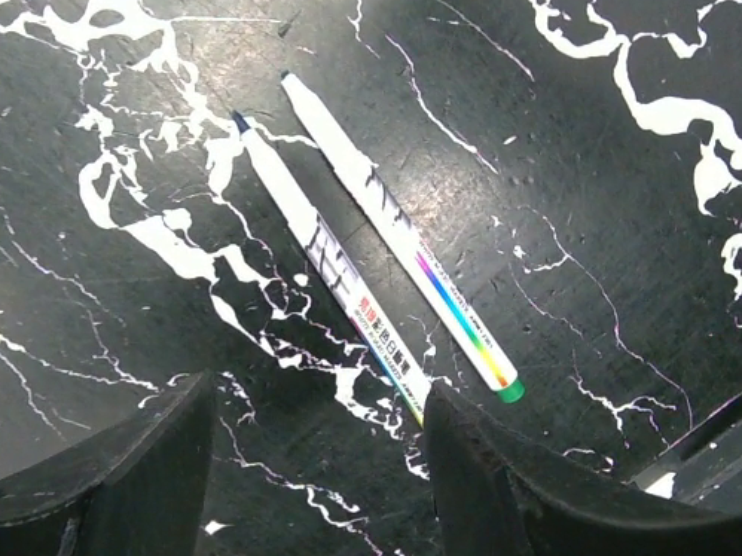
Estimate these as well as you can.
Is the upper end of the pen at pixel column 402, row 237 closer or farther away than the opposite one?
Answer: closer
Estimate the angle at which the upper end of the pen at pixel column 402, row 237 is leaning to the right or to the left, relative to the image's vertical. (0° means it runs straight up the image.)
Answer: 36° to the left
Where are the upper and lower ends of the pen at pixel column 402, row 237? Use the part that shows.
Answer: column 283, row 73 and column 517, row 400
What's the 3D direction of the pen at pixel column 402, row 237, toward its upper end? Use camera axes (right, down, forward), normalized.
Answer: [-0.58, -0.78, -0.25]
